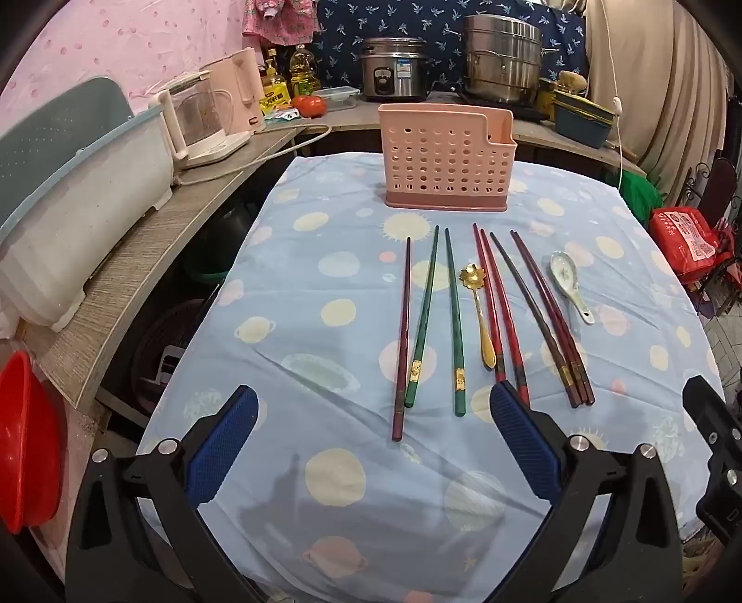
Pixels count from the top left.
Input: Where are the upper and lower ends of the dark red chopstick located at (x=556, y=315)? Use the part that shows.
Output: (x=511, y=230) and (x=588, y=405)
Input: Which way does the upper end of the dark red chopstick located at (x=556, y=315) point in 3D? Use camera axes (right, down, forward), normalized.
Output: (0.02, -0.75, 0.66)
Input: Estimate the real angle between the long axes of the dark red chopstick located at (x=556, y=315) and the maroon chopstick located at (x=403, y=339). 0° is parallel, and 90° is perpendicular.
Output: 6 degrees
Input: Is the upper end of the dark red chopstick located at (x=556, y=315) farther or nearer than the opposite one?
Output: Farther
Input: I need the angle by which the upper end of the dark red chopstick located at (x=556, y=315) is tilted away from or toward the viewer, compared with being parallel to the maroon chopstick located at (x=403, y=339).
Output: Toward by 4 degrees
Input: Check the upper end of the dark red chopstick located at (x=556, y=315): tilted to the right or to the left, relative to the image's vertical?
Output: Left
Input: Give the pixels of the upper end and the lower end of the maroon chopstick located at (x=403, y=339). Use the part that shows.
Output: (x=408, y=237) and (x=396, y=441)
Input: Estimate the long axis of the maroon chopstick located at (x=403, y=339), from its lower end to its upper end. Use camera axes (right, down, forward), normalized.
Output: (0.12, -0.75, 0.65)
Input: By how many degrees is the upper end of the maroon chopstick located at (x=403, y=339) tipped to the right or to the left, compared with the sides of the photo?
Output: Right by 4 degrees
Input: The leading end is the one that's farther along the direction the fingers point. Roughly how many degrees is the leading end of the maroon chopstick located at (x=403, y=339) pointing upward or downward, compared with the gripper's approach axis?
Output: Up by 34 degrees
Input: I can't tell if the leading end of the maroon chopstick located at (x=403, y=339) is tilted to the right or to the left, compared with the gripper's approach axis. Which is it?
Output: Right
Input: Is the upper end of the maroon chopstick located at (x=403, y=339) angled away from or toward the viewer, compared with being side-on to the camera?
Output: Away
